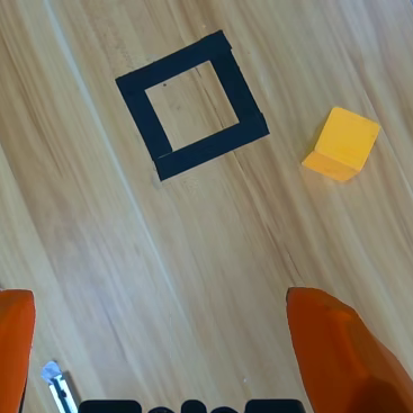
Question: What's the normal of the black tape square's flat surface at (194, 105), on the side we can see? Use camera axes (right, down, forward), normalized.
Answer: [0.05, -0.18, -0.98]

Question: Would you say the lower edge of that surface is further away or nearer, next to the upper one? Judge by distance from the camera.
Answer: Nearer.

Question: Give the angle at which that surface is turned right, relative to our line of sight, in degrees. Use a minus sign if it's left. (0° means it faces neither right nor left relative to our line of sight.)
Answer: 1

